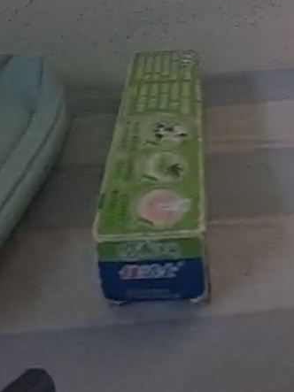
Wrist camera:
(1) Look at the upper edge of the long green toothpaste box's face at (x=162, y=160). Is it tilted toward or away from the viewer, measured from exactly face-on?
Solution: away
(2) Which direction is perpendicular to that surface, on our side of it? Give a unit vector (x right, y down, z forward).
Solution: [-0.08, -0.86, -0.51]
